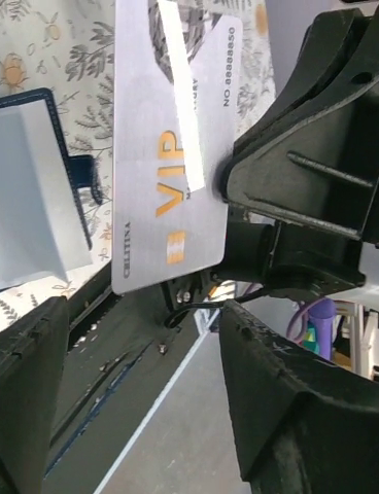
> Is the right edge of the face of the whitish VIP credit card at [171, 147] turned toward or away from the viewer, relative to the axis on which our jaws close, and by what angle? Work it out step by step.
Normal (right, down, forward): (0.73, 0.24, -0.65)
Line between the fingertips: (1.00, 0.00, 0.10)
Result: away by 41°
